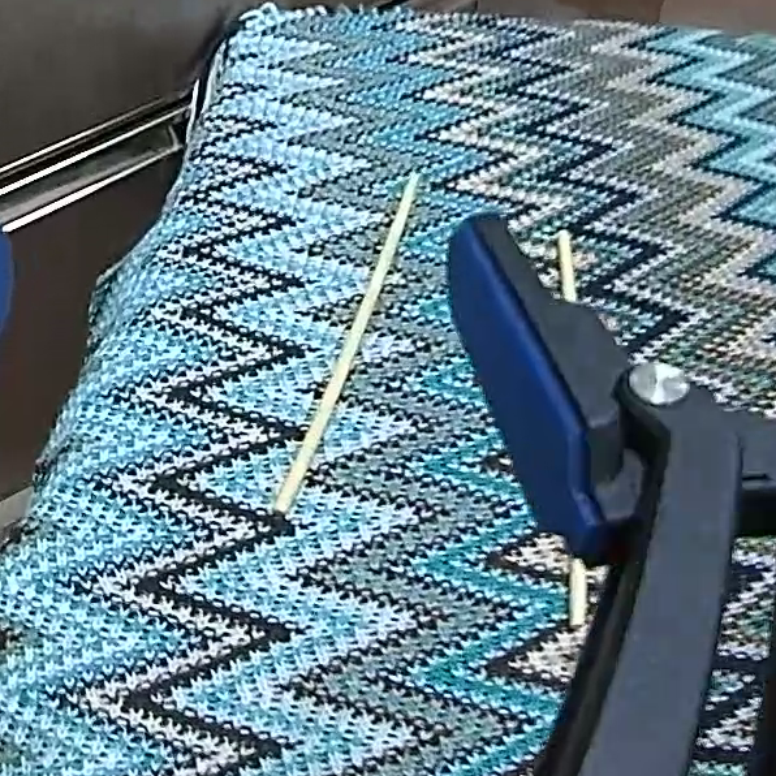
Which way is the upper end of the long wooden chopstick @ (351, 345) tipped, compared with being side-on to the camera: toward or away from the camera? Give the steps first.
Ends: upper (416, 173); lower (278, 513)
Axis, lower to upper (right, down, forward): x=0.26, y=-0.79, z=0.56
Result: Away.
